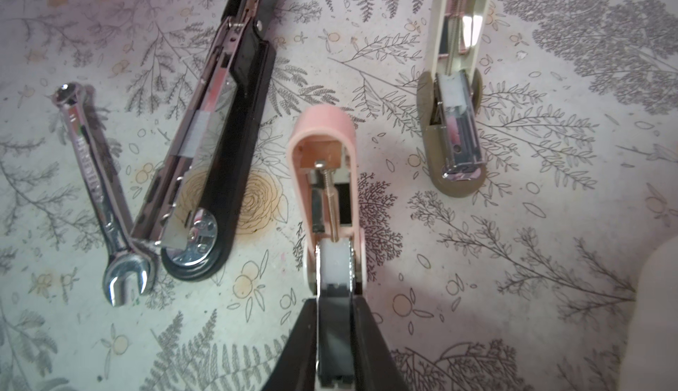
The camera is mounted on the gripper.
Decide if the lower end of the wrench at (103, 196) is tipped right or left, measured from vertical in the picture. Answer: Right
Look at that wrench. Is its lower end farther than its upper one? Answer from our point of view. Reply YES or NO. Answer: NO
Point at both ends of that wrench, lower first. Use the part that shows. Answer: (139, 297) and (64, 82)
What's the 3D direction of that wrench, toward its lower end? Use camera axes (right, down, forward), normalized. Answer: x=0.60, y=0.76, z=-0.25
